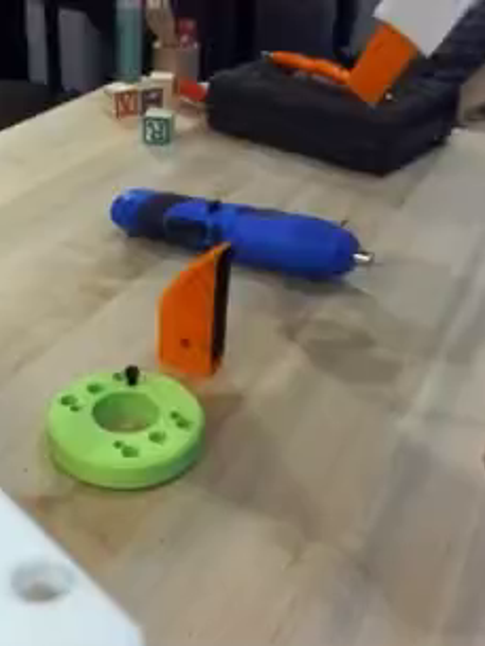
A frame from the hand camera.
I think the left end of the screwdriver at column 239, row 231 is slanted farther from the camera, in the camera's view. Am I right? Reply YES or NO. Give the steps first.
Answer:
Ends: left column 112, row 201; right column 368, row 262
Axis, right to left (right, down, forward): [-0.89, -0.27, 0.36]
Result: YES
